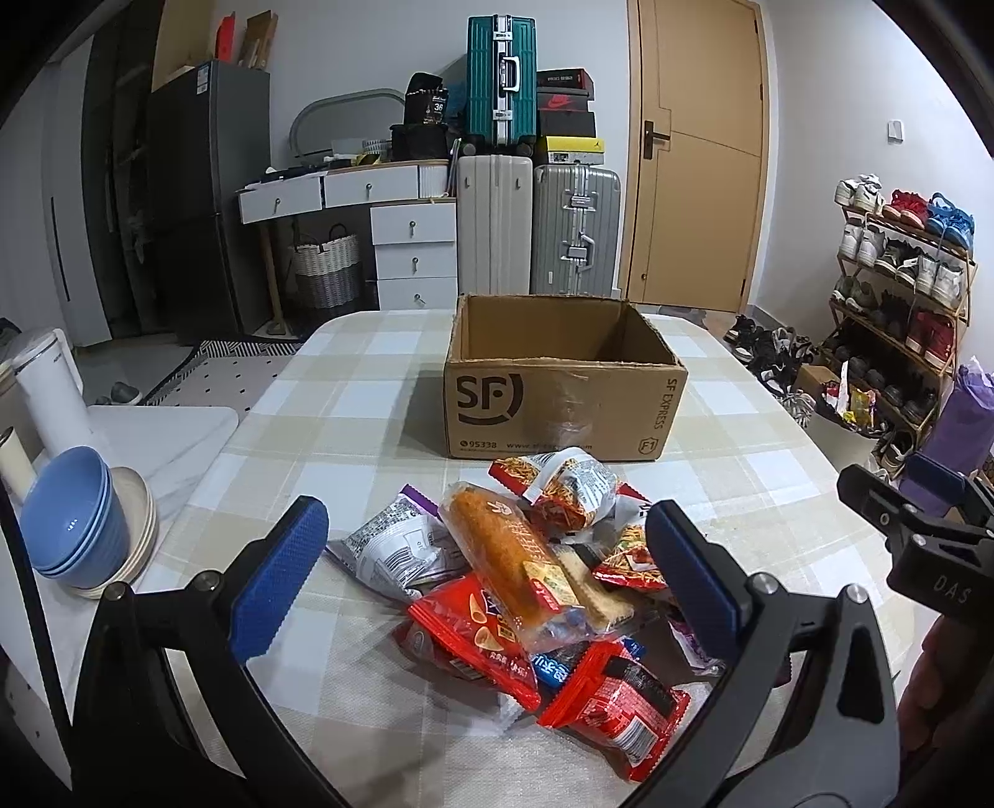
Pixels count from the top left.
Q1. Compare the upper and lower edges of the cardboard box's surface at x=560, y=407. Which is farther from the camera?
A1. Lower.

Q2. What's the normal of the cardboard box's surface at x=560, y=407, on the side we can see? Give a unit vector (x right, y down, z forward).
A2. (0.00, 0.56, -0.83)

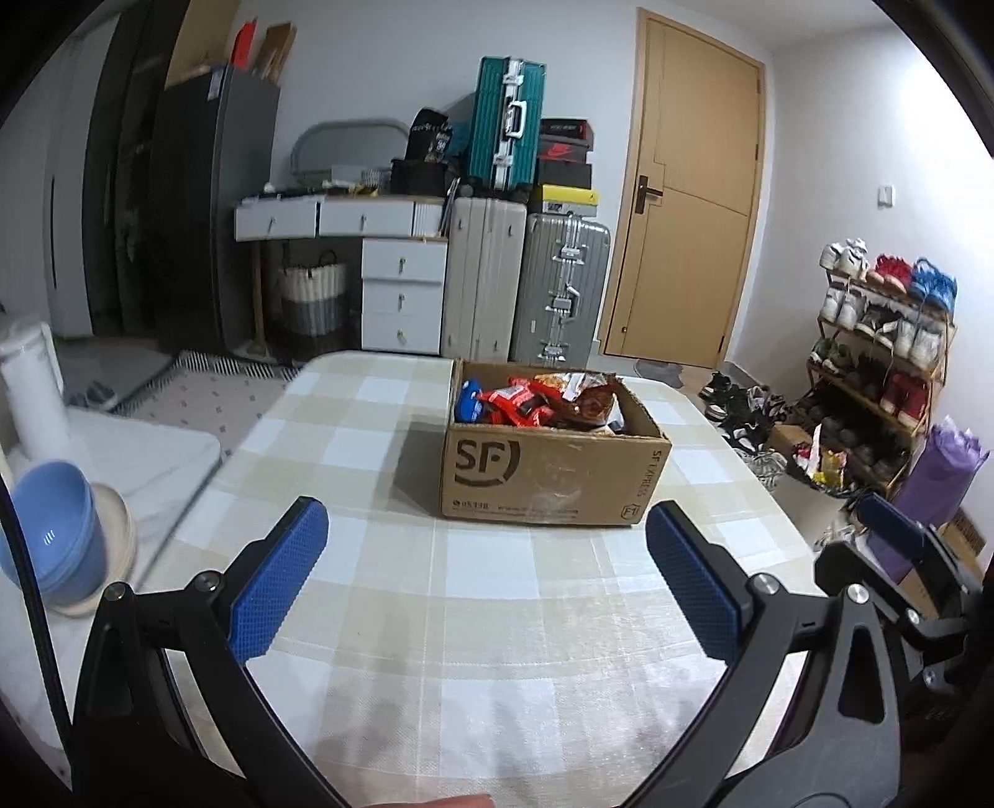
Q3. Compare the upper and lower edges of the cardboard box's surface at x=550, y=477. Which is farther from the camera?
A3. Lower.

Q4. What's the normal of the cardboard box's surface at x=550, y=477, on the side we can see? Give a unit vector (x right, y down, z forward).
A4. (0.03, 0.47, -0.88)

